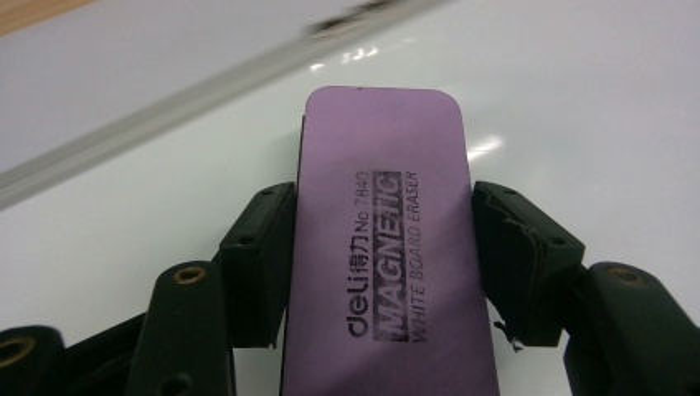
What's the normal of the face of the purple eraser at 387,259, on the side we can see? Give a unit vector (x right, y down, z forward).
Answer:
(0.04, -0.42, -0.90)
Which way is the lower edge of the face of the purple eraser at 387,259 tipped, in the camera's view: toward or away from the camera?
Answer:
Toward the camera.
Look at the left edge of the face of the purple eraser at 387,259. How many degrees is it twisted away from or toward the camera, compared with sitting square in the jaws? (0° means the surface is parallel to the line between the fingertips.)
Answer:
2° toward the camera.
